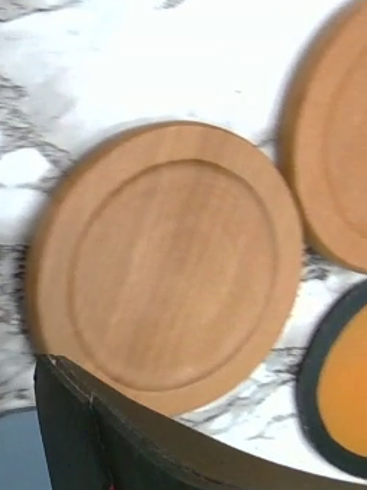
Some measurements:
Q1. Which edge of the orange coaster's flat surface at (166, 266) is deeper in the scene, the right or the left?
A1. right

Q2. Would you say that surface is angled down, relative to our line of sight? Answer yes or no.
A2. yes

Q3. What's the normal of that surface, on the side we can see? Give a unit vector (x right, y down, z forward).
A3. [0.58, 0.16, -0.80]

